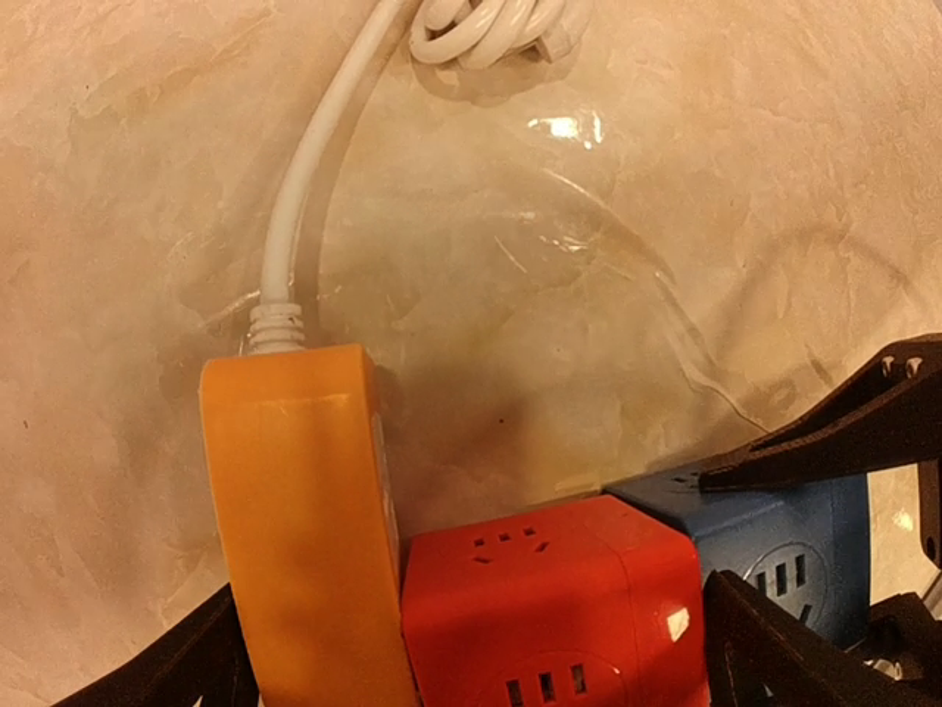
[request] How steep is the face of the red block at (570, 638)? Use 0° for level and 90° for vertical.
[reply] 11 degrees
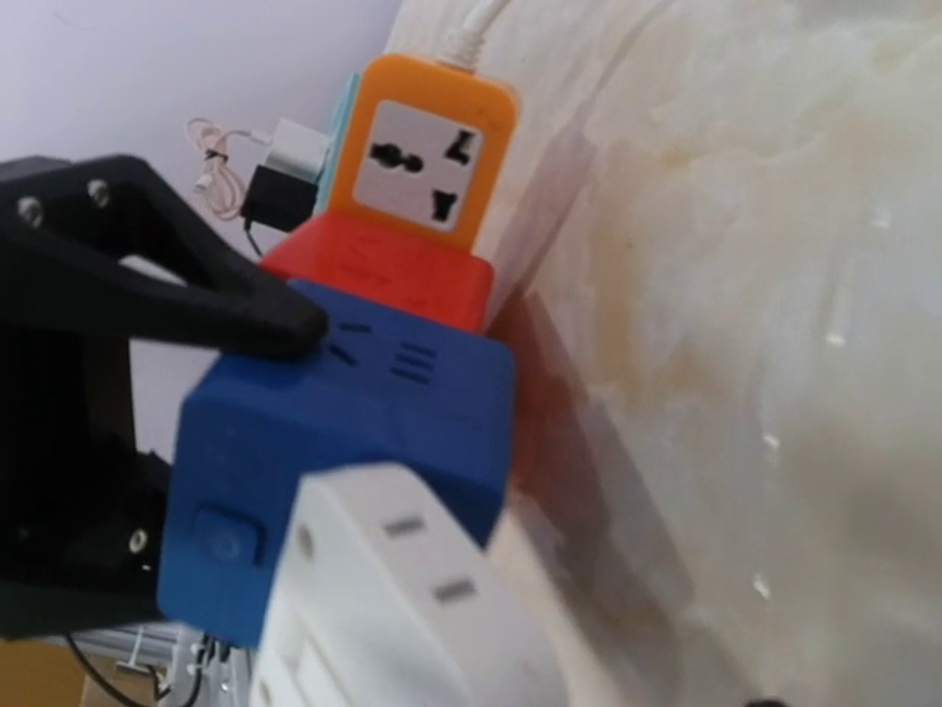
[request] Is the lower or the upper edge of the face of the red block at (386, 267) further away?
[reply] upper
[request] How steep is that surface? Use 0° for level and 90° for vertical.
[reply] 80 degrees
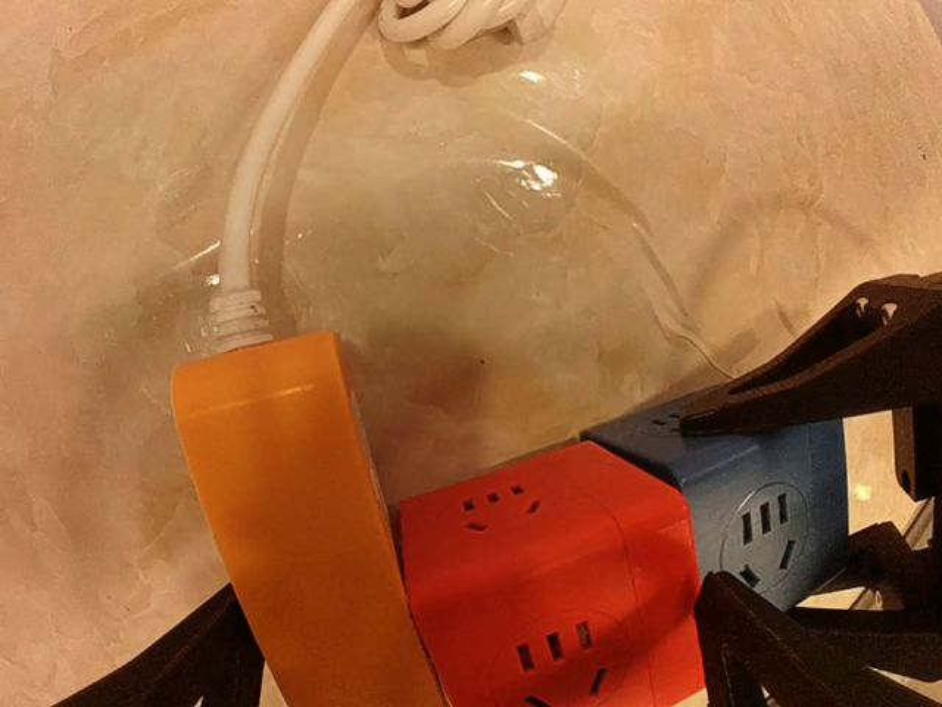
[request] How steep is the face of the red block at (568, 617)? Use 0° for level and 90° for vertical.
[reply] 8 degrees
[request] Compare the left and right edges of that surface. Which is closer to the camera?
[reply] left
